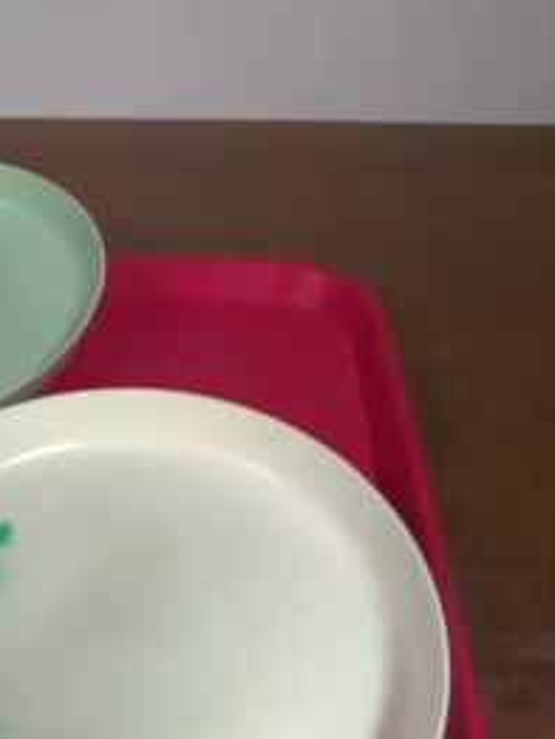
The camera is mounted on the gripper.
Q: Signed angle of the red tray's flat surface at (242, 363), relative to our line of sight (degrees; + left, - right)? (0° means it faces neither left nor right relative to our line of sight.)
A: -3
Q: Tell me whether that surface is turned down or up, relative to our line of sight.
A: Up
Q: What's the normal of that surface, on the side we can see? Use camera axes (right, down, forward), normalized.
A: x=0.06, y=-0.78, z=-0.63
